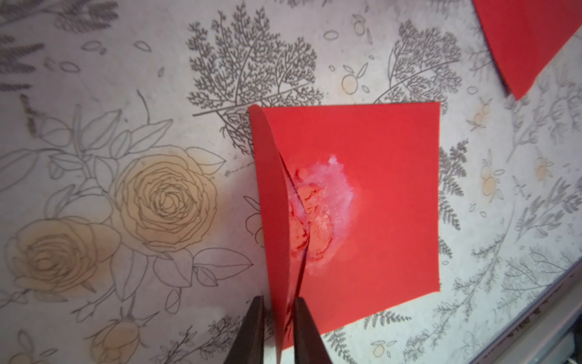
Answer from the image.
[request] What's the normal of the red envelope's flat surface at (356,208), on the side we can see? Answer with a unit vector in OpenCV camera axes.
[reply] (0.34, 0.05, -0.94)
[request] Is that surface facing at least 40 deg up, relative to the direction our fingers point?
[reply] Nope.
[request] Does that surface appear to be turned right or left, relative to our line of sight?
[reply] Right.
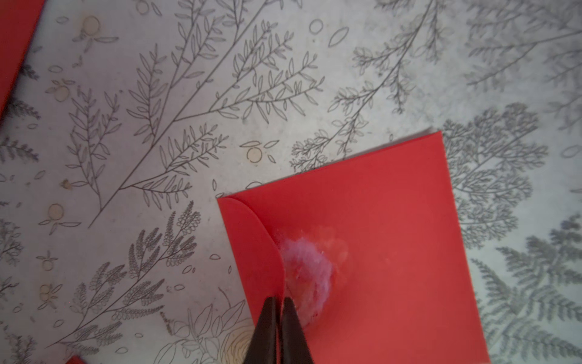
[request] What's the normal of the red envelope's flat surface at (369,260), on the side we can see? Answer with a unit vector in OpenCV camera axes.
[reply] (0.00, 0.07, -1.00)
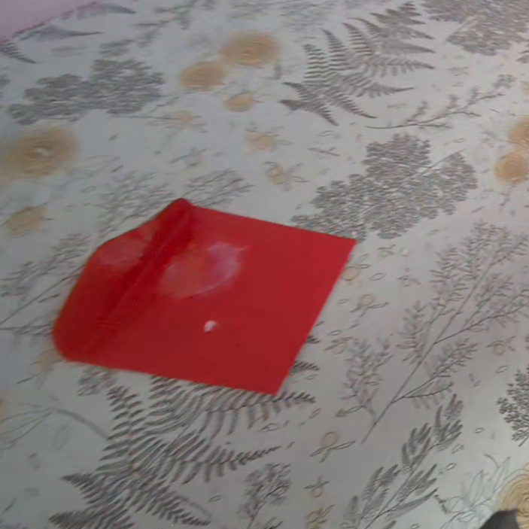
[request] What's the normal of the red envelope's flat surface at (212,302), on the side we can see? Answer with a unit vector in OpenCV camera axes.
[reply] (-0.38, -0.48, -0.79)
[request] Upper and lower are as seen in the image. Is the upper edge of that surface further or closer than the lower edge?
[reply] Further.
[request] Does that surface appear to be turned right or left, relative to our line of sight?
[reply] Left.
